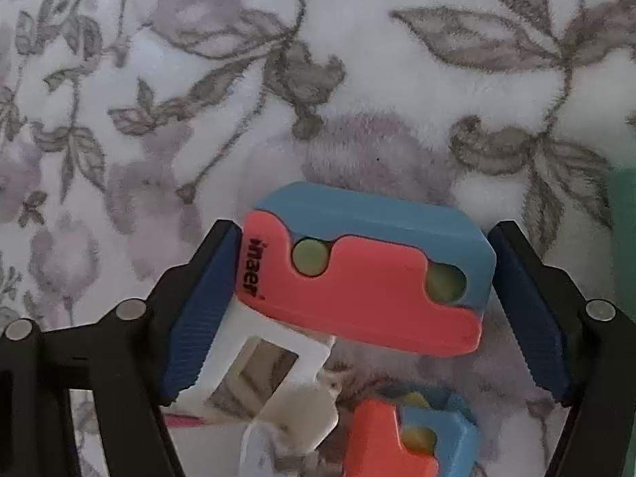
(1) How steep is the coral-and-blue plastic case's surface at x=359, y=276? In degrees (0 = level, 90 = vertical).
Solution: 7°
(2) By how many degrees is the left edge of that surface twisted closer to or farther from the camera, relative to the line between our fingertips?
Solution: 8° farther from the camera
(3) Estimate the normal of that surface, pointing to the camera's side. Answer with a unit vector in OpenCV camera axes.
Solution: x=-0.23, y=-0.02, z=-0.97
